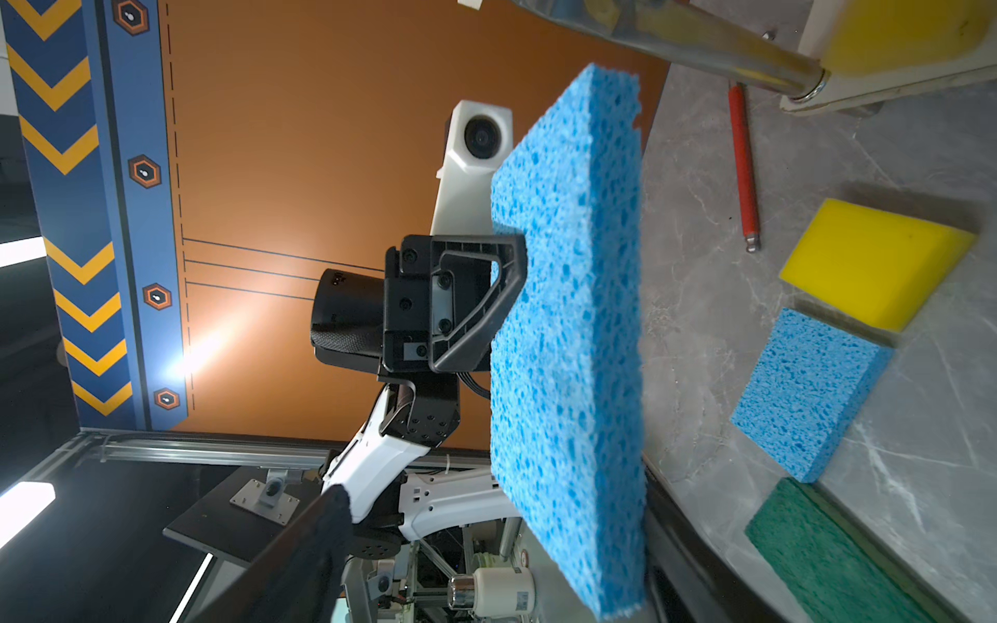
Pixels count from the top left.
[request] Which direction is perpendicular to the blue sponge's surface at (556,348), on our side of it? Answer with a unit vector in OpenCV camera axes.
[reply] (-0.94, -0.02, -0.34)
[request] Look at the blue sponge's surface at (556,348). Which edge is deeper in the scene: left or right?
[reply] left
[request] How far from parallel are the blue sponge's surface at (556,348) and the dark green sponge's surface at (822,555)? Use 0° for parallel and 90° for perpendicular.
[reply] 10 degrees
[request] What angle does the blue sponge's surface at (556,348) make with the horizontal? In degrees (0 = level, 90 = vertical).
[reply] 8 degrees
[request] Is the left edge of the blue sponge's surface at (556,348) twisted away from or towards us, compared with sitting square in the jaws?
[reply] away
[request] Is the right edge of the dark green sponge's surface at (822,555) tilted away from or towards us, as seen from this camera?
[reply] towards
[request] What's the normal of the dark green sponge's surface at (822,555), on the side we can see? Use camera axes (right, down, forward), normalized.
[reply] (-0.95, -0.16, -0.26)
